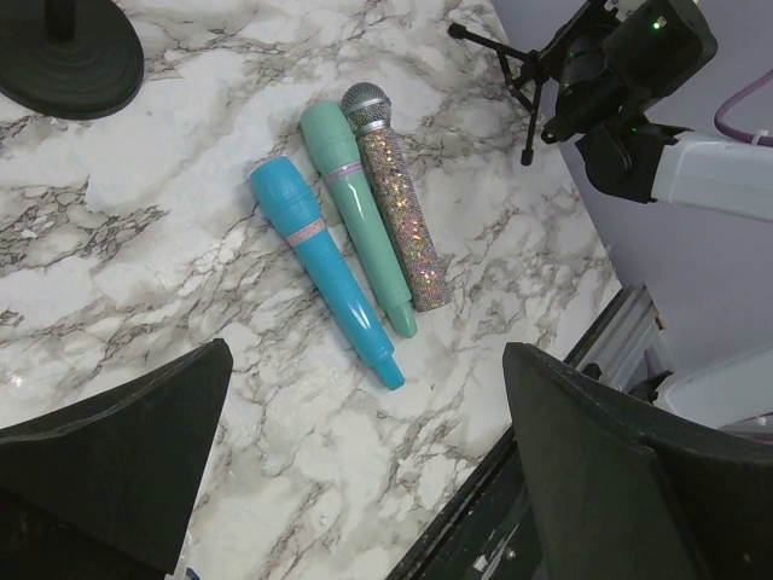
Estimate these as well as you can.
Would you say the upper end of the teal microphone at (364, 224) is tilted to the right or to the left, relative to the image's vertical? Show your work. Ends: upper (313, 104); lower (412, 336)
Result: to the left
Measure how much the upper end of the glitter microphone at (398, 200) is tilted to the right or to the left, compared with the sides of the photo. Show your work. Ends: upper (356, 84); lower (436, 307)
Result: 20° to the left
